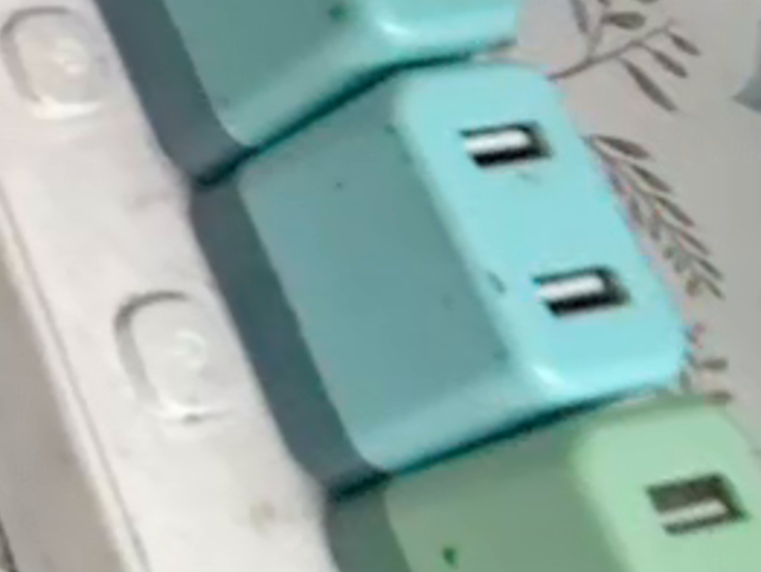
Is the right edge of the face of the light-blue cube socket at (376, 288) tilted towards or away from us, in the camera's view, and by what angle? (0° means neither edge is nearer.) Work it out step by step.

Normal (right, down, forward): [-0.70, 0.18, -0.69]
Result: 46° towards

